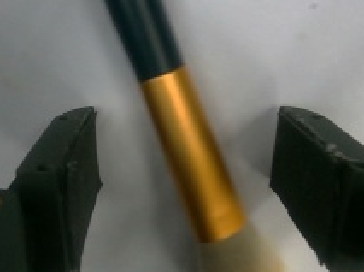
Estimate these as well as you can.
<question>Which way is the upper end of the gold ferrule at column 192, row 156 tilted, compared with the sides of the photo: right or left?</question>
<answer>left</answer>
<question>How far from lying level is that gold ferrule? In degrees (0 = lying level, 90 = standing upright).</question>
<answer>2 deg</answer>
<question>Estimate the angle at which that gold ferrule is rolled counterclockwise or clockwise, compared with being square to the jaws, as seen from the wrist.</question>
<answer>21 deg counterclockwise</answer>
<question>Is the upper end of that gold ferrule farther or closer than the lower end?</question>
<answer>closer</answer>
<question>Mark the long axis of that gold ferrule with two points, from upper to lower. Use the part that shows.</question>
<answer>column 163, row 74 and column 222, row 239</answer>
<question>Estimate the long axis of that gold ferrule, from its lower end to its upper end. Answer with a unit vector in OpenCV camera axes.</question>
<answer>x=-0.33, y=-0.91, z=-0.26</answer>
